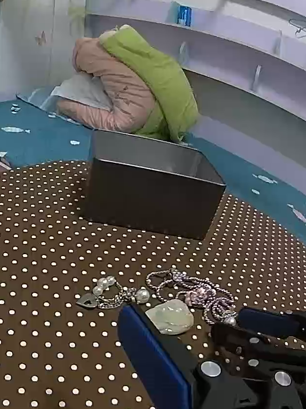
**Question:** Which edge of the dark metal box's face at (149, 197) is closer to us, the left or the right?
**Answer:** left

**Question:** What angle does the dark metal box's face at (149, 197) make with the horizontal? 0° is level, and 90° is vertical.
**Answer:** 90°

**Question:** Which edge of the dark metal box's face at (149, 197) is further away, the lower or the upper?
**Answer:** lower

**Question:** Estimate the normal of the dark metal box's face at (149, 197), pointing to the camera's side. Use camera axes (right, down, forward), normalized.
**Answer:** (0.16, 0.53, -0.83)

